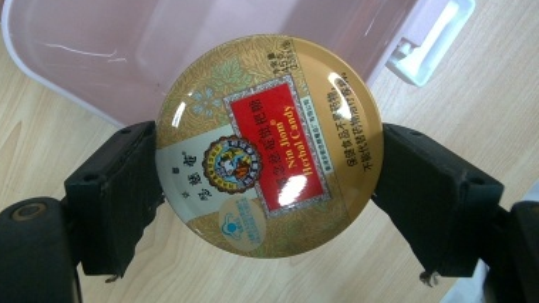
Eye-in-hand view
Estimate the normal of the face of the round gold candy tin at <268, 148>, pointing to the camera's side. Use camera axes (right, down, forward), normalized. x=0.07, y=0.20, z=-0.98
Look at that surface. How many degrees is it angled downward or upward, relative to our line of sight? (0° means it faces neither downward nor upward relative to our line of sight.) 11° downward
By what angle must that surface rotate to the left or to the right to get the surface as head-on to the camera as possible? Turn it 4° to the left
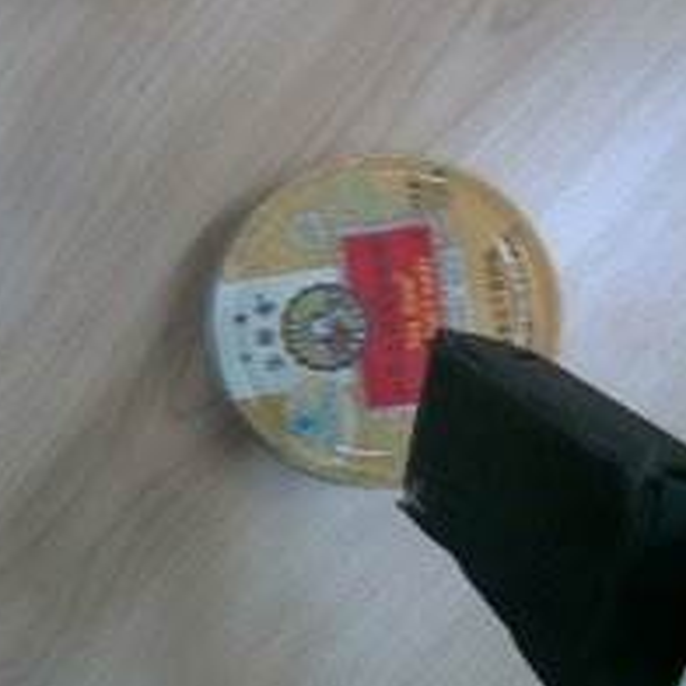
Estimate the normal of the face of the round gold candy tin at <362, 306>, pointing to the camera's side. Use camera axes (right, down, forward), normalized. x=0.21, y=-0.04, z=-0.98
